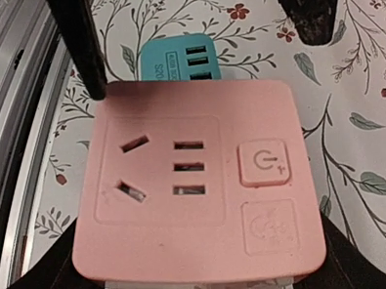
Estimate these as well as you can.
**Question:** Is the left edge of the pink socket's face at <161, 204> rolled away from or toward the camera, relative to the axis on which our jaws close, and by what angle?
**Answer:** 0 degrees

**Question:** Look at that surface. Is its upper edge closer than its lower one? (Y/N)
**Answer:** N

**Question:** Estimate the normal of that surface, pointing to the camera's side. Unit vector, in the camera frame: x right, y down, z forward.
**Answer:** [-0.02, -0.49, -0.87]

